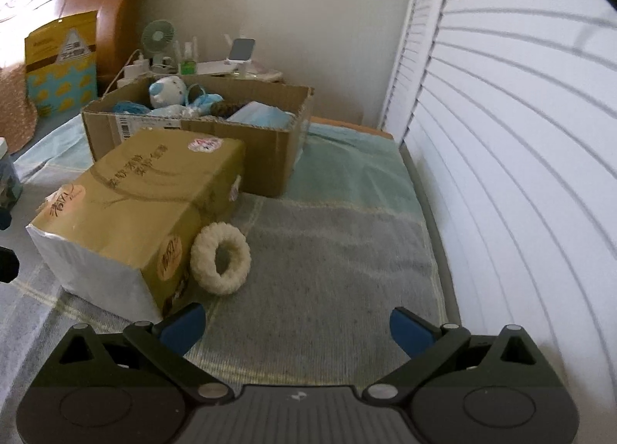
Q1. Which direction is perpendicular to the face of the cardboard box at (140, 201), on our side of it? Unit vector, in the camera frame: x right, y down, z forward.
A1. [0.18, -0.74, -0.65]

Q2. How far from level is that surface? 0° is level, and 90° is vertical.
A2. 3 deg

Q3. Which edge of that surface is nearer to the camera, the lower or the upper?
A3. The lower edge

